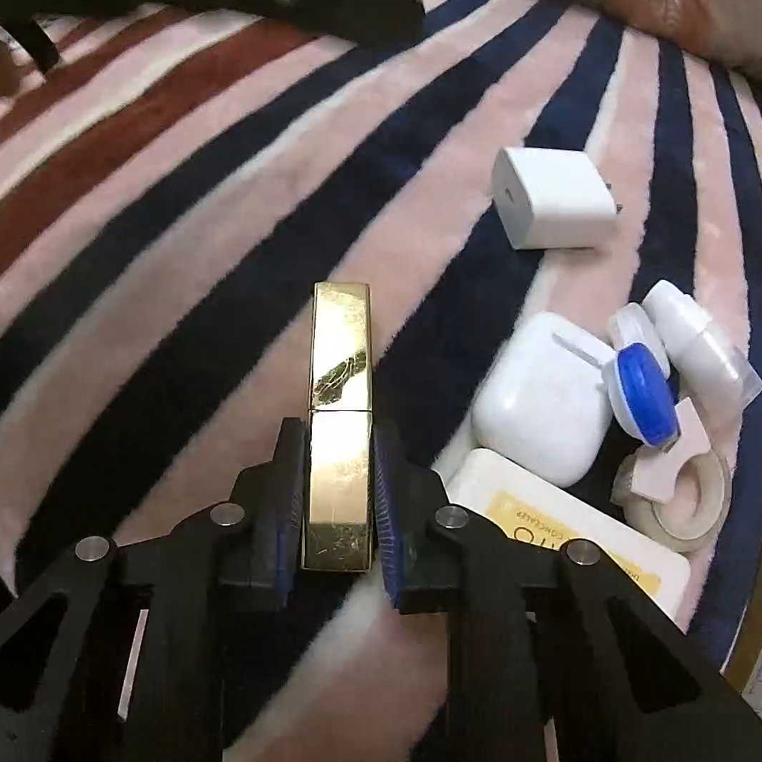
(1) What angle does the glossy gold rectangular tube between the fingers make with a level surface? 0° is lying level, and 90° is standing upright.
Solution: 3°
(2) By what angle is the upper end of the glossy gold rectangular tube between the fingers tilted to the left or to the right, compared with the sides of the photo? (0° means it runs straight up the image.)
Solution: 2° to the right
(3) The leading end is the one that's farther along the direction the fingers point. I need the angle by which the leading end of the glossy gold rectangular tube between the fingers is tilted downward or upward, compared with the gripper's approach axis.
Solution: 47° upward
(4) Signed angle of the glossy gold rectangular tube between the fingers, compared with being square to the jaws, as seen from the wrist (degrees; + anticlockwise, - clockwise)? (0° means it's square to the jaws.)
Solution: -3
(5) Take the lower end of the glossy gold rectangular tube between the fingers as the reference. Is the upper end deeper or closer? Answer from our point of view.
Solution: deeper
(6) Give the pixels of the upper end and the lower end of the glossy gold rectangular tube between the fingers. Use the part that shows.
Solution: (343, 283) and (334, 571)
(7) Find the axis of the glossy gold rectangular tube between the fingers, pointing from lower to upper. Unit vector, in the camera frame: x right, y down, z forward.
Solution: [-0.01, -0.94, 0.34]
